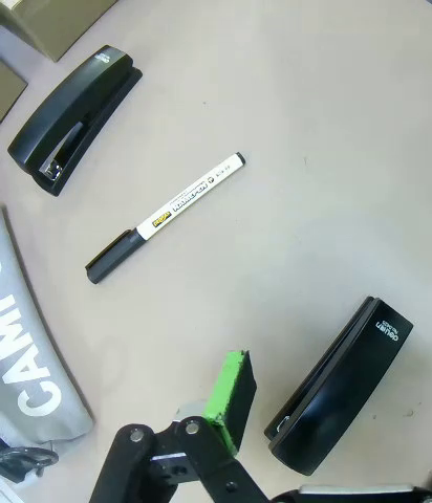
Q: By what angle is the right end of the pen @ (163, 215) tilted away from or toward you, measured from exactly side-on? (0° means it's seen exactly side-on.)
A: 4° toward.
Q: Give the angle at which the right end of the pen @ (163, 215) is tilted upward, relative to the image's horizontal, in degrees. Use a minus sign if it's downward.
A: 38
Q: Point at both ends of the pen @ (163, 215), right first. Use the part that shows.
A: (243, 157) and (88, 277)
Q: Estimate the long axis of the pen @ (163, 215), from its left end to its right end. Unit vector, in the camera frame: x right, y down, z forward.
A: (0.80, -0.60, -0.01)
